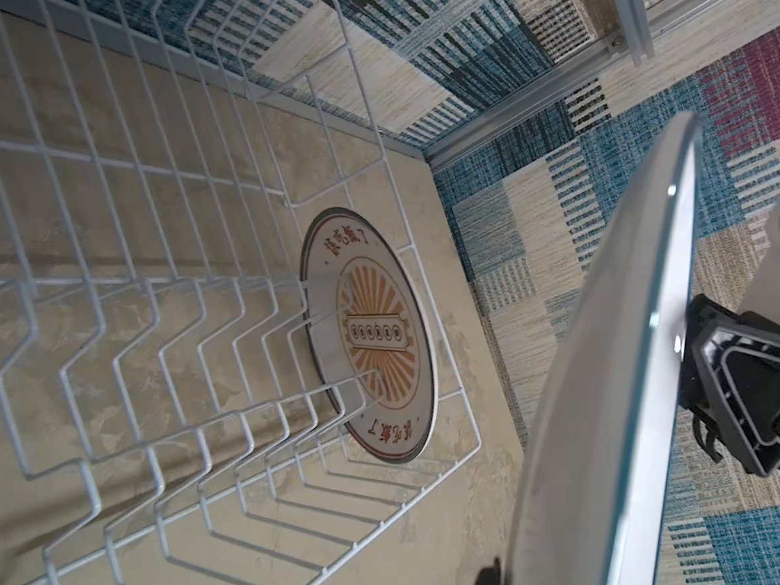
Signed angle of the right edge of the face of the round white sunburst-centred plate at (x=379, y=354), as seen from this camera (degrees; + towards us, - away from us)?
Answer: 58
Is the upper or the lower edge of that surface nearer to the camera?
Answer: Upper
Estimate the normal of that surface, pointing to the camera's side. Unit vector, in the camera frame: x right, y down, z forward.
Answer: x=-0.83, y=0.11, z=-0.55
